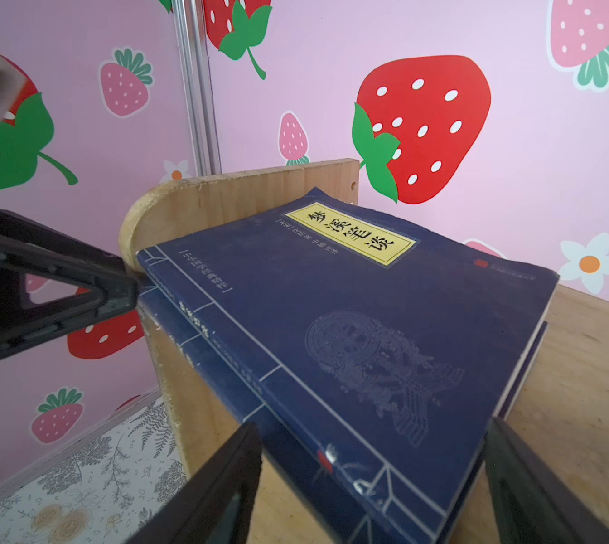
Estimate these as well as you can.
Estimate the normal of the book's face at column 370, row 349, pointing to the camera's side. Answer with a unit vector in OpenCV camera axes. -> x=-0.08, y=-0.83, z=-0.55
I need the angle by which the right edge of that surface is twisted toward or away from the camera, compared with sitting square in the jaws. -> 2 deg away from the camera.
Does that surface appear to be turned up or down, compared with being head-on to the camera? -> Up.
